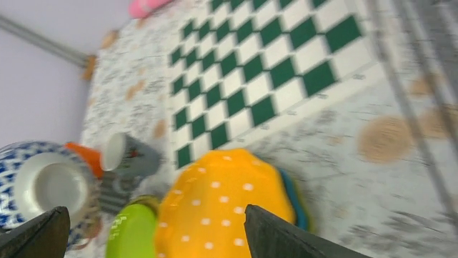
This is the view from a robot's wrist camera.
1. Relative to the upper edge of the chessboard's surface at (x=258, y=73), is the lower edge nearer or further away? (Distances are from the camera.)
nearer
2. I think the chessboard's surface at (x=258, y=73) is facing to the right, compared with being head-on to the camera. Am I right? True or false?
false
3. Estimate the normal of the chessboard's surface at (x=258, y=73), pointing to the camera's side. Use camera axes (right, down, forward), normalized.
[-0.63, -0.34, -0.70]
